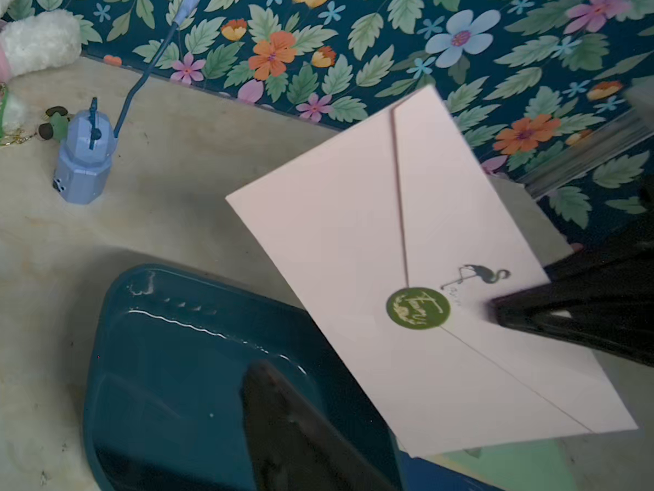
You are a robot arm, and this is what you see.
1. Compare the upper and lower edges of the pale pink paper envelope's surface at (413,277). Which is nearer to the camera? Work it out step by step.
Normal (right, down, forward): [0.14, 0.61, -0.78]
Result: the upper edge
